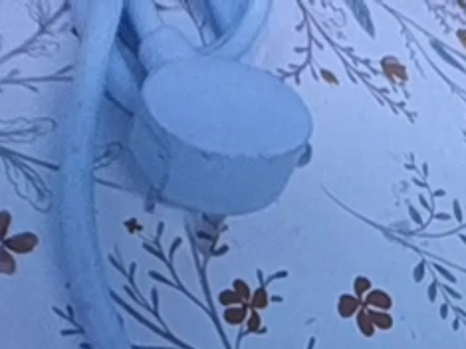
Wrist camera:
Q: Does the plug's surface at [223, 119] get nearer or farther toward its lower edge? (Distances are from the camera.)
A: nearer
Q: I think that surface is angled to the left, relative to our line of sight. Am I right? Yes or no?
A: no
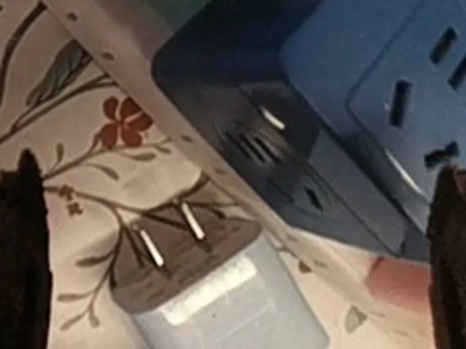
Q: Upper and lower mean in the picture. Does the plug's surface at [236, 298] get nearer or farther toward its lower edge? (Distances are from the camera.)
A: farther
